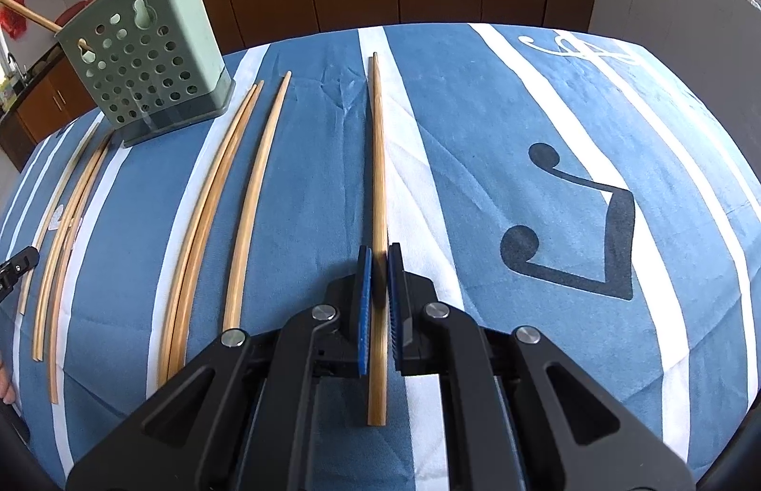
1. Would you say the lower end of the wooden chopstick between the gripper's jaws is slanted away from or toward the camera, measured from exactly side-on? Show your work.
Ends: lower (x=380, y=426); upper (x=377, y=53)
Axis, upper to lower (right, down, forward): x=0.01, y=0.89, z=-0.45
Result: Toward the camera.
